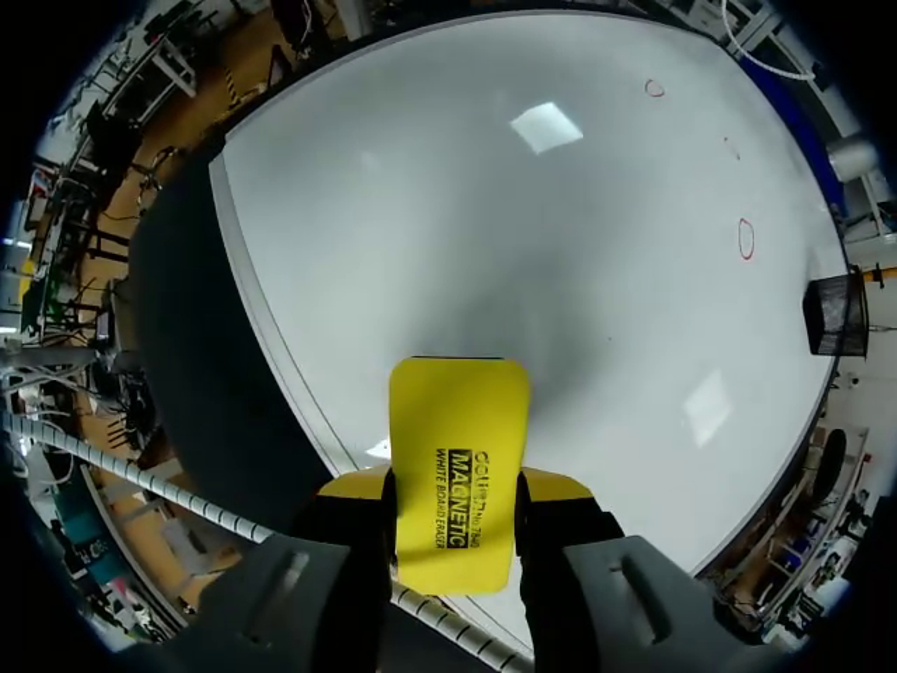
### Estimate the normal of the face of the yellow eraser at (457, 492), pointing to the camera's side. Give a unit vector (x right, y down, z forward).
(-0.01, -0.08, -1.00)

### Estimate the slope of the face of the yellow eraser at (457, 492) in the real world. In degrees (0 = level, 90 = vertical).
3°

